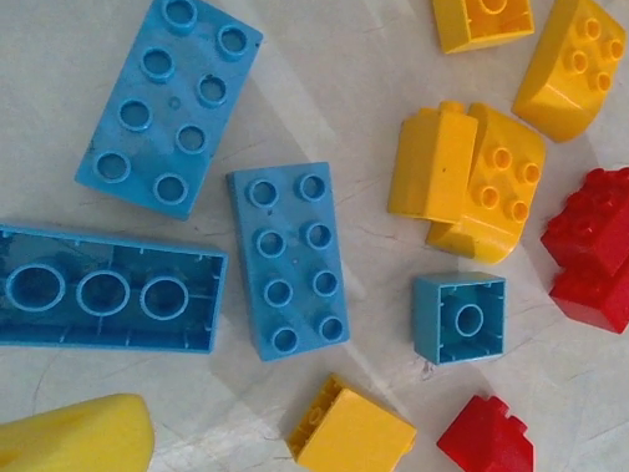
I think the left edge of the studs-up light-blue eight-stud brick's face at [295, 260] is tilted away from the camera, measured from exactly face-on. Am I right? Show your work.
Normal (right, down, forward): x=0.25, y=0.11, z=-0.96
Result: no
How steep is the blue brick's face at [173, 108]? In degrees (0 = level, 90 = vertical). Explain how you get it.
Normal (right, down, forward): x=0.26, y=0.09, z=-0.96
Up: x=0.28, y=0.09, z=-0.96
Result: 1 degree
